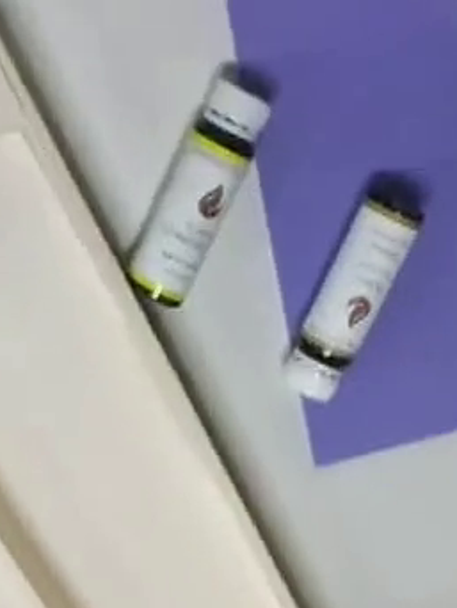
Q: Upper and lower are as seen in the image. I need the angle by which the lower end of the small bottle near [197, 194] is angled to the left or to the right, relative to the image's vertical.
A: 26 degrees to the left
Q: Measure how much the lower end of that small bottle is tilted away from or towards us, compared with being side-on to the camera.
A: 3 degrees away from us
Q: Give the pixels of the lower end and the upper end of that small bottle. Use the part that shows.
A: [147, 297] and [250, 85]
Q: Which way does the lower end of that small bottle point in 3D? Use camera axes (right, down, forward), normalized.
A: (-0.46, 0.88, 0.11)
